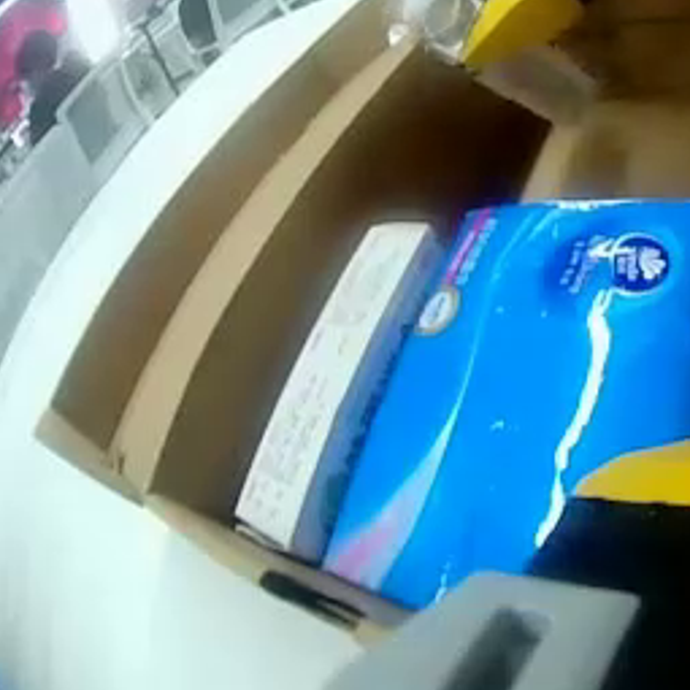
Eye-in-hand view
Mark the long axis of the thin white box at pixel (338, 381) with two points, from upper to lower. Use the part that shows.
(417, 220) and (279, 548)
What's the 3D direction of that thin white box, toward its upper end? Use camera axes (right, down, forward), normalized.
(0.44, -0.84, 0.31)
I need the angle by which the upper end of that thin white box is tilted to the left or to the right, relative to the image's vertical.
right by 23 degrees
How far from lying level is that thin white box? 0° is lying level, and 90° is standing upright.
1 degree
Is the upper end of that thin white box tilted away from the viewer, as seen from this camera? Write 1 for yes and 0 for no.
1
